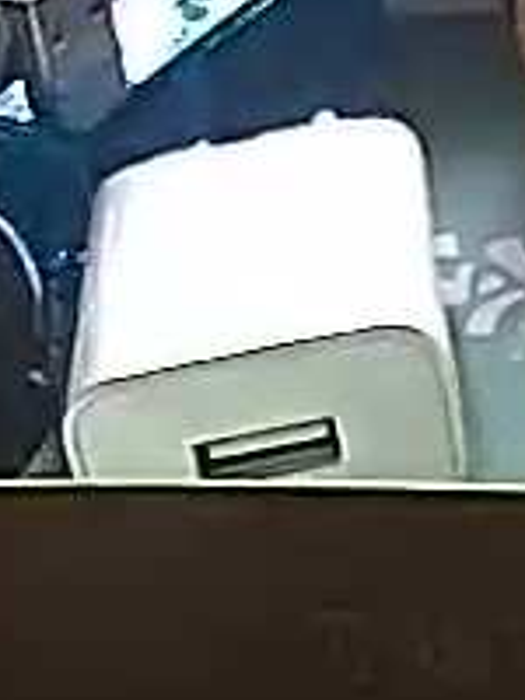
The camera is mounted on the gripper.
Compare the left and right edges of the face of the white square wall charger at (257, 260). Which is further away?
The left edge
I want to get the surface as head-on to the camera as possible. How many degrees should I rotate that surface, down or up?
Turn it 59° down
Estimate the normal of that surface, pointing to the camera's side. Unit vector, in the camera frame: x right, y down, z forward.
[-0.19, -0.82, -0.54]
